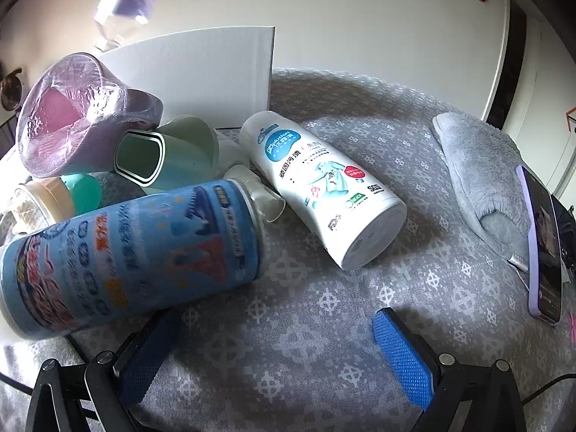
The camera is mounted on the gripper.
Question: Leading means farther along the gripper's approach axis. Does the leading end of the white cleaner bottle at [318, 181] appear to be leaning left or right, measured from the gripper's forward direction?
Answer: left

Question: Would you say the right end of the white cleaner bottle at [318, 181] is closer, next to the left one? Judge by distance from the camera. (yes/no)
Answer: yes

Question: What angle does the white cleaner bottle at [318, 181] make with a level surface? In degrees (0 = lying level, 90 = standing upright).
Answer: 2 degrees

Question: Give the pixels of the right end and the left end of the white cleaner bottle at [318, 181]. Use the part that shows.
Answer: [383, 250] and [248, 118]

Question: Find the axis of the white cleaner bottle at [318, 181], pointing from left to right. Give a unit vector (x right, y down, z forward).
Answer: [0.48, 0.64, -0.60]

